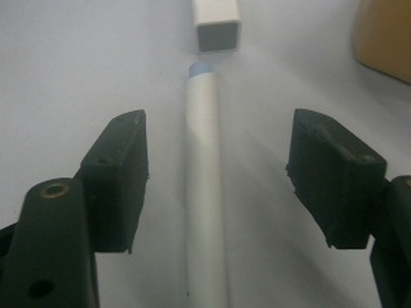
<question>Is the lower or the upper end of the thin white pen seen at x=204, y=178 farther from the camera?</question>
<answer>Upper</answer>
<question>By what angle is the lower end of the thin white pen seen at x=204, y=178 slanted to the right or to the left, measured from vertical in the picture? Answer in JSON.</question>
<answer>{"direction": "right", "degrees": 1}</answer>
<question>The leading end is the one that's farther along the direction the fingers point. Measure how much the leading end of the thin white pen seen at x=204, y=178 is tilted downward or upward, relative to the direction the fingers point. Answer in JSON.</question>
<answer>{"direction": "up", "degrees": 47}</answer>
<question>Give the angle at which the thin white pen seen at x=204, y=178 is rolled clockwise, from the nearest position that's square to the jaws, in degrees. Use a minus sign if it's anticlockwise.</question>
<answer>-1</answer>
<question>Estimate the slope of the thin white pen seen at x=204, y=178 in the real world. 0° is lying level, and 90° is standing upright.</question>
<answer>1°</answer>
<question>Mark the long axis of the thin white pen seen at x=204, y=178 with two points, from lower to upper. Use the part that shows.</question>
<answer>x=207, y=307 and x=201, y=62</answer>
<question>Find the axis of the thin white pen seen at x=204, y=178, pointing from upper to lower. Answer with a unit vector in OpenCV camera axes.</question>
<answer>x=0.02, y=0.93, z=-0.37</answer>
